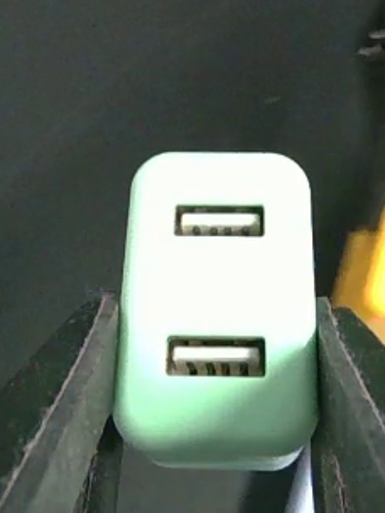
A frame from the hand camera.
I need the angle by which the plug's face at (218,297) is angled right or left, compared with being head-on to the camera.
2° left
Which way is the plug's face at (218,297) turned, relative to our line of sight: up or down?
Up
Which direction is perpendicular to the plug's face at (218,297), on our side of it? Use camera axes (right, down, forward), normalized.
x=-0.06, y=-0.30, z=-0.95
